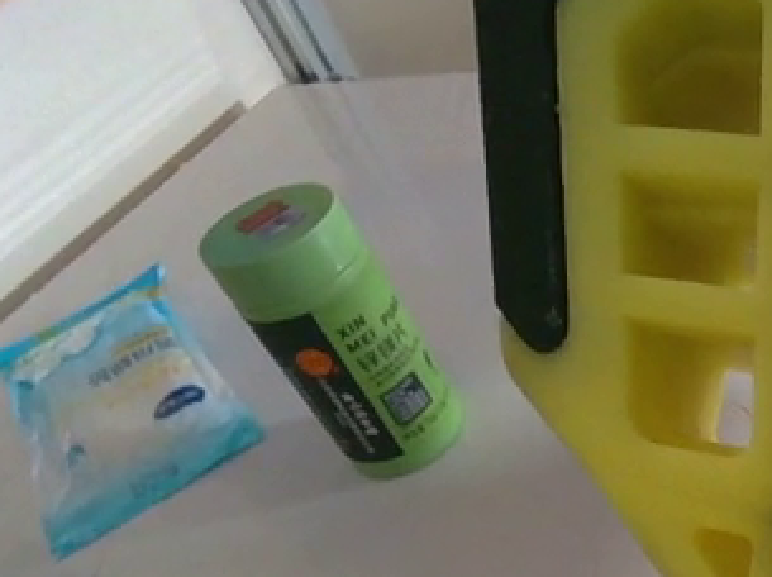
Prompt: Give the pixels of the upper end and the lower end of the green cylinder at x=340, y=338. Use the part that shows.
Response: x=248, y=201 and x=425, y=464

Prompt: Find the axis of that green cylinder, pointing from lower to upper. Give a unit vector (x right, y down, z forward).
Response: (-0.44, -0.78, -0.44)

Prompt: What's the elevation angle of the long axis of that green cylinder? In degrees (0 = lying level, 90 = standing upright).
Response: 88°

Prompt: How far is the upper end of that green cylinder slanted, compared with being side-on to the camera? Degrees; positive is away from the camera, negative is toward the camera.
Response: -28

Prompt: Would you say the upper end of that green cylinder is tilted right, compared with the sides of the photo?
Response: nope

